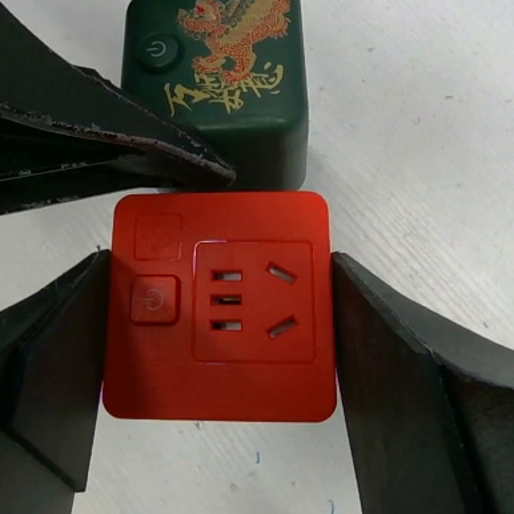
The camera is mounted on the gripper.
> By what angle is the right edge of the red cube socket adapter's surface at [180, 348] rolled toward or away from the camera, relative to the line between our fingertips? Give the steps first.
Normal (right, down, forward): x=0.00, y=-0.11, z=-0.99
Line between the fingertips: x=1.00, y=0.00, z=0.06
Result: Toward by 3 degrees.
